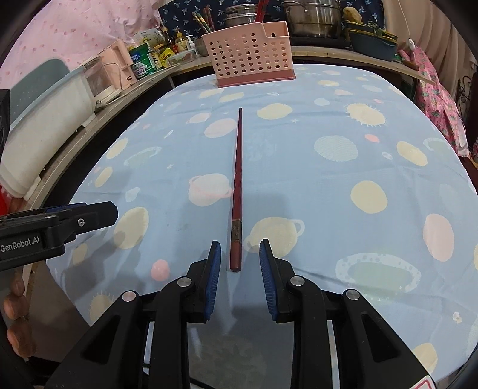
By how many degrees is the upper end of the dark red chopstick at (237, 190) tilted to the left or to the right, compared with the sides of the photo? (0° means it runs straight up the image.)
to the right by 2°
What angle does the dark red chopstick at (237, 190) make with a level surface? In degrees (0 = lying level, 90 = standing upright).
1°
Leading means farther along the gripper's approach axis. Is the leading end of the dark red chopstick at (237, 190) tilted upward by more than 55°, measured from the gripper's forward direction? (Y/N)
N
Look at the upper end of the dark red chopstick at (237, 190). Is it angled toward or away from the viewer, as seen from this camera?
away from the viewer
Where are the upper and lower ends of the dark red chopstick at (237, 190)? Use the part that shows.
(240, 107) and (235, 272)
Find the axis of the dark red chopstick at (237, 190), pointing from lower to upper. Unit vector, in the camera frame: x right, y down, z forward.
(0.02, -0.77, 0.64)
